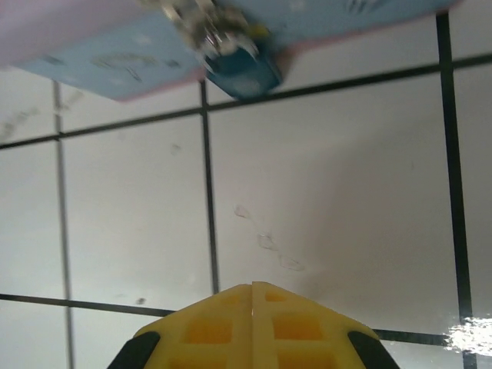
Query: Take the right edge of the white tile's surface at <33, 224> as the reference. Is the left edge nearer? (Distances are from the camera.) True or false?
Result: False
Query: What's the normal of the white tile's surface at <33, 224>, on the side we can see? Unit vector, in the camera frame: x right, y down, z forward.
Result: [-0.36, 0.00, -0.93]
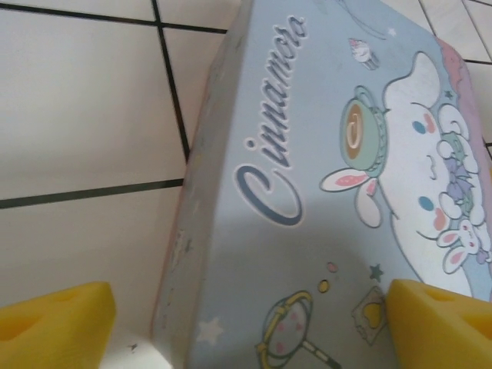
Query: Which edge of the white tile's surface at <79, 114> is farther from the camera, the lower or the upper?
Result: The upper edge
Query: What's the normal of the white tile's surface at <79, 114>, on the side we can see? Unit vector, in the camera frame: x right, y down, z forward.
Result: [0.40, -0.30, -0.86]
